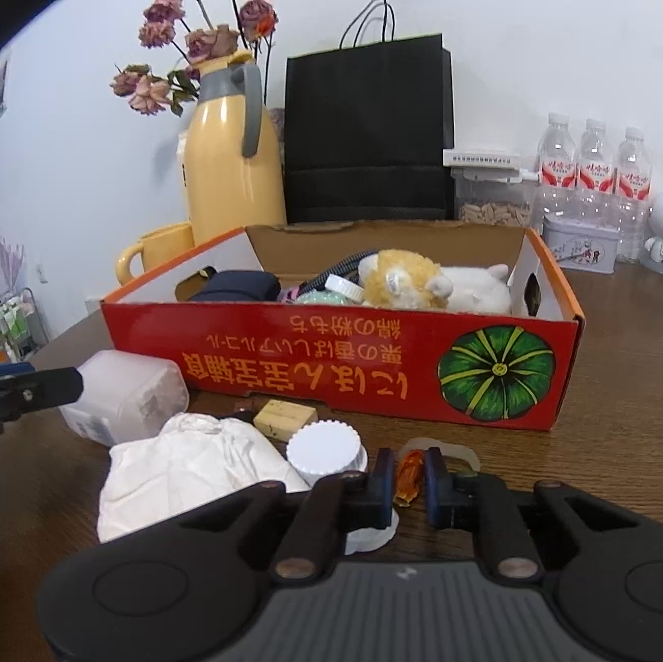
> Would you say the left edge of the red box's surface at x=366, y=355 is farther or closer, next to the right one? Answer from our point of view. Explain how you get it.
Normal (right, down, forward): x=-0.33, y=0.50, z=-0.80
Result: farther
